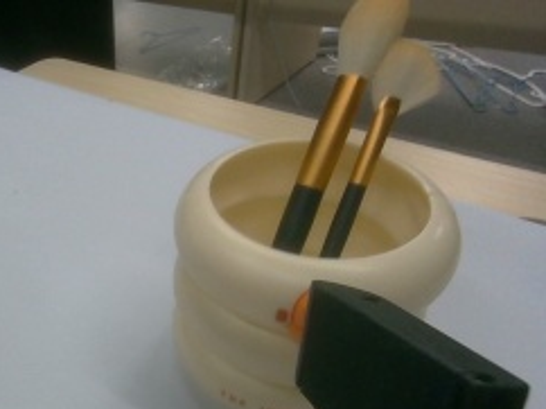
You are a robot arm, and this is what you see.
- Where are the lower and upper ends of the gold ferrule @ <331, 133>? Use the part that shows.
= <309, 187> and <355, 75>
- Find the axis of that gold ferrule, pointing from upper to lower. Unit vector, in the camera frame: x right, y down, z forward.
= x=-0.33, y=0.94, z=-0.01
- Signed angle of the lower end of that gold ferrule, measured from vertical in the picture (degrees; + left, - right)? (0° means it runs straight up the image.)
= 22
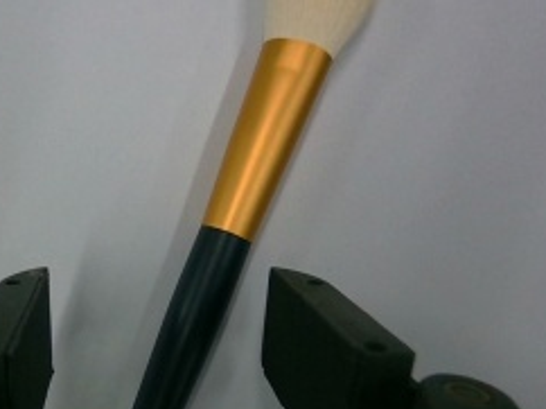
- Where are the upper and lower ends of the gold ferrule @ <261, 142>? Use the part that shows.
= <302, 41> and <224, 231>
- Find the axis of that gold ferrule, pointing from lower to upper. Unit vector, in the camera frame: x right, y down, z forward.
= x=0.35, y=-0.91, z=0.21
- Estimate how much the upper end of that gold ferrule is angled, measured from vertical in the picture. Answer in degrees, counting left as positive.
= -22
